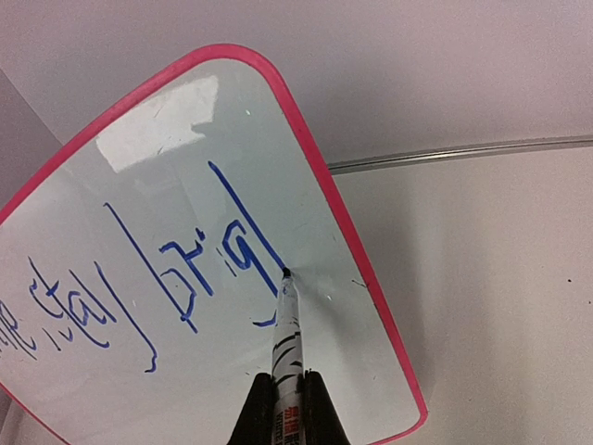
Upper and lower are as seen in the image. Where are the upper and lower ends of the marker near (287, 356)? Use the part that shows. (288, 268) and (287, 444)
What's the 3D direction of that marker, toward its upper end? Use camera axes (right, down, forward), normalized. (-0.02, -0.30, 0.95)
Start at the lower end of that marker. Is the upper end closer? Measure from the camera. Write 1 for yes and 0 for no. 0
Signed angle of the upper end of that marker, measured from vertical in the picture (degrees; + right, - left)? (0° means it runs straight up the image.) 0
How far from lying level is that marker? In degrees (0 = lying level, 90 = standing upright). 26°.
